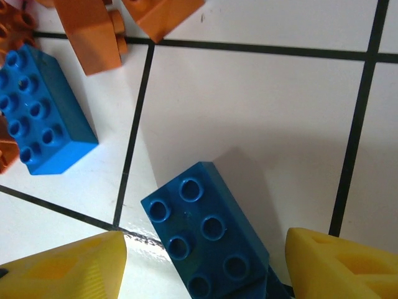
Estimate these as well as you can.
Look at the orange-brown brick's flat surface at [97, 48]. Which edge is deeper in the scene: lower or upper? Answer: lower
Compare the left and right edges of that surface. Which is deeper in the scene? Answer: right
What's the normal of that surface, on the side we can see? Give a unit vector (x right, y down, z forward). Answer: (0.41, 0.88, -0.24)
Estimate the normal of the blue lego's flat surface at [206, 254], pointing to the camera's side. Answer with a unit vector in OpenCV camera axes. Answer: (-0.32, -0.09, -0.94)
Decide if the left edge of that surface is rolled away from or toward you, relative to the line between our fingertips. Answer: away
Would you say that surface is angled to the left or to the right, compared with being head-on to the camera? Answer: left
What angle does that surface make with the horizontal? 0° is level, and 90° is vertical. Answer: 2 deg
